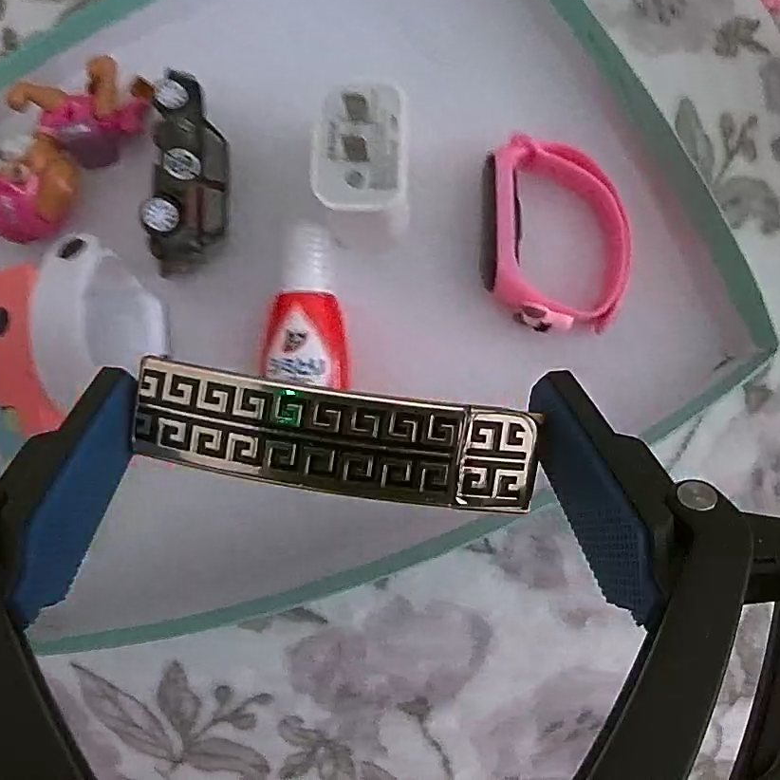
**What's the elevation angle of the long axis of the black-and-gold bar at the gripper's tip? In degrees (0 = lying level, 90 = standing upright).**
2°

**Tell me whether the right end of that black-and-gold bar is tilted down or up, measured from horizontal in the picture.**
down

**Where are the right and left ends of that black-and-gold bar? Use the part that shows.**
(537, 465) and (126, 402)

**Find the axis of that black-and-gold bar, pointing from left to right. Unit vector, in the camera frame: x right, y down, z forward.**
(0.99, 0.13, -0.03)

